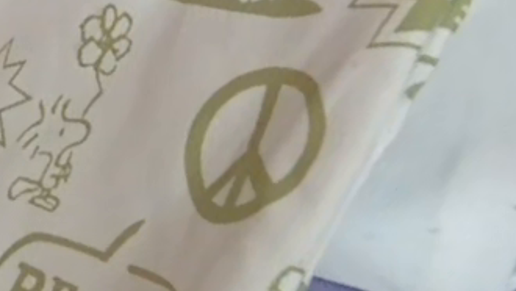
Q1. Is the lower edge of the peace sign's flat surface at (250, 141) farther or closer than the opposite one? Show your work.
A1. Normal (right, down, forward): x=-0.46, y=-0.49, z=-0.74
Result: closer

